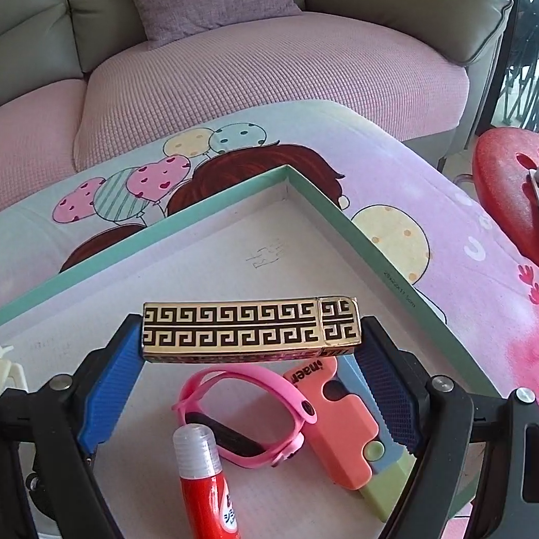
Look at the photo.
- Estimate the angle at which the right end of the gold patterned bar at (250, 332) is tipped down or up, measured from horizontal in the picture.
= 2° up
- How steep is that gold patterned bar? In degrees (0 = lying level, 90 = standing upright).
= 6°
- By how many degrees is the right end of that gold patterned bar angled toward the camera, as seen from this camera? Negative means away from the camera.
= 0
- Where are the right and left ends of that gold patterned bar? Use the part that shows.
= (360, 324) and (141, 331)
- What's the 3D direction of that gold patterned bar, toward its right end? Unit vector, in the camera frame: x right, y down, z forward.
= (1.00, -0.03, 0.07)
